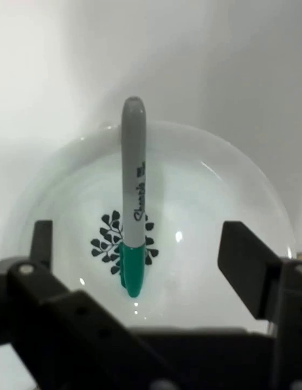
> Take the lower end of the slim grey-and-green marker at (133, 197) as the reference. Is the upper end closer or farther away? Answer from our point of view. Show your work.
Ends: upper (134, 96); lower (132, 297)
Axis, lower to upper (right, down, forward): x=0.04, y=-0.77, z=-0.64
Result: Closer.
